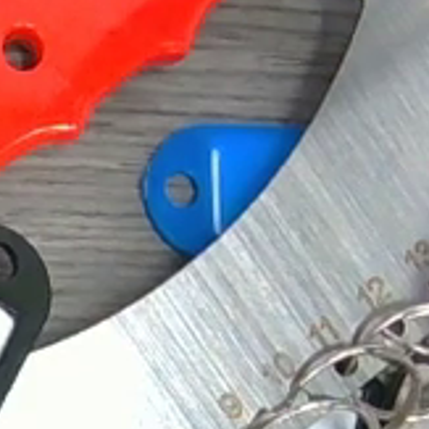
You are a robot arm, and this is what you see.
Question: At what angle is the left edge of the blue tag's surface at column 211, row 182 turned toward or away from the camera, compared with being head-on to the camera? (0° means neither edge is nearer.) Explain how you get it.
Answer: Normal (right, down, forward): [0.39, -0.24, -0.89]
Result: Toward by 24 degrees.

